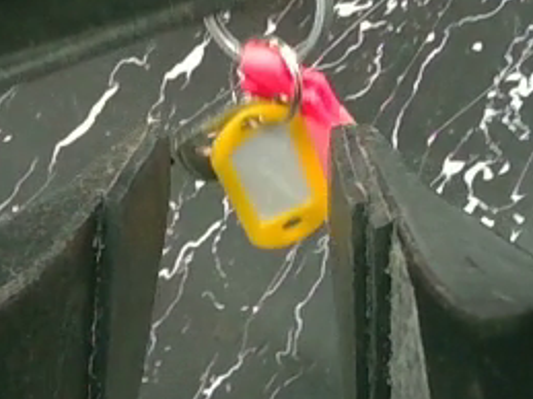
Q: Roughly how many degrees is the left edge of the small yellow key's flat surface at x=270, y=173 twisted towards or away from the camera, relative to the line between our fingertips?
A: Towards by 5°.
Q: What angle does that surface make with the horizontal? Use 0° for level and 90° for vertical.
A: 58°.
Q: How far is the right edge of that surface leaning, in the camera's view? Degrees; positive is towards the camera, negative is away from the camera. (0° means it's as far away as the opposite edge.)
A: -6
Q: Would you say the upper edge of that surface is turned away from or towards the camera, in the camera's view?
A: Towards.
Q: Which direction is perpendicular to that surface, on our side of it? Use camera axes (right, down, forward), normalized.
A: (0.09, 0.41, -0.91)
